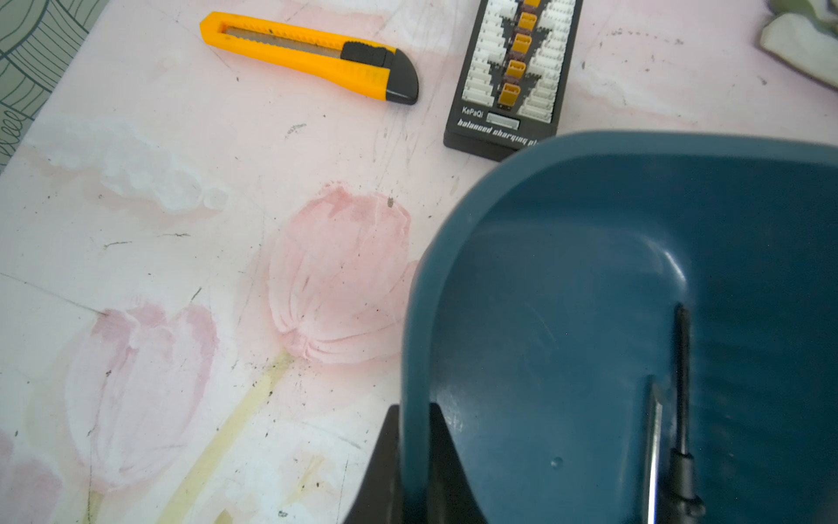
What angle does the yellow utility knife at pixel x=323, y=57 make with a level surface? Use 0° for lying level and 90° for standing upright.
2°
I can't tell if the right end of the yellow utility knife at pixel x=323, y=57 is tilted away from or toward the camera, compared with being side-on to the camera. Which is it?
toward
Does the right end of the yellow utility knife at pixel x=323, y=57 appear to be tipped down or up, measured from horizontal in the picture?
down
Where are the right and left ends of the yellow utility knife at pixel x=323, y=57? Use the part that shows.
x=420, y=84 and x=200, y=23
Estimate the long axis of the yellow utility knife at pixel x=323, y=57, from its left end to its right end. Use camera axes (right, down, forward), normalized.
[0.94, 0.31, -0.10]
